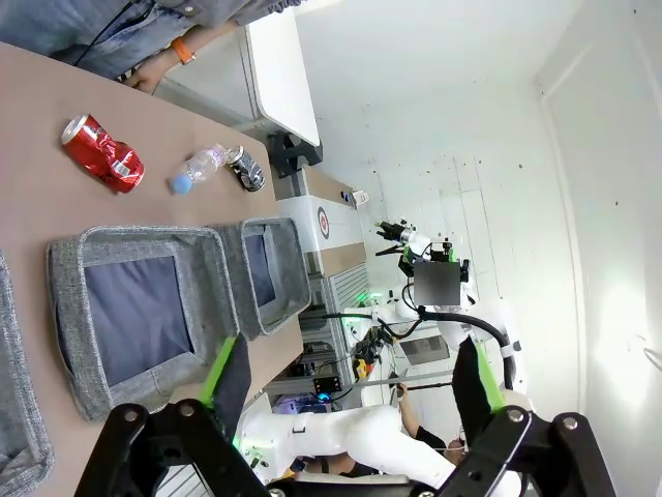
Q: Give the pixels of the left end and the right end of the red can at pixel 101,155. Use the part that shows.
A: 65,127 and 138,184
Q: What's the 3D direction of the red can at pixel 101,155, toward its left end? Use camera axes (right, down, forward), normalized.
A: [-0.34, -0.39, -0.85]
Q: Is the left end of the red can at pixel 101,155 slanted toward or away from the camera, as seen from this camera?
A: toward
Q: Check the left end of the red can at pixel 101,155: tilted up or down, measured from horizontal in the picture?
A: up
